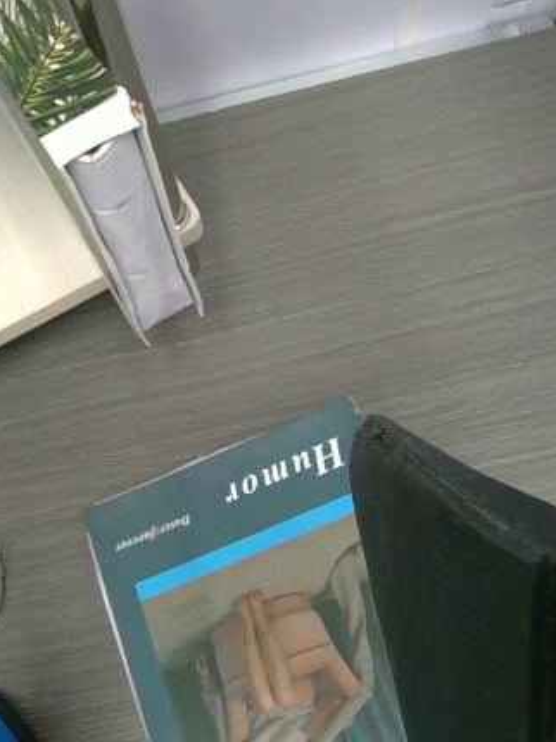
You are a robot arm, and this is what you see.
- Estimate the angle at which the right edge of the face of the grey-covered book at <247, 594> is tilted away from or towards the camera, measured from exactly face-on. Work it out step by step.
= Normal (right, down, forward): x=-0.13, y=-0.41, z=-0.90
Result: 9° towards
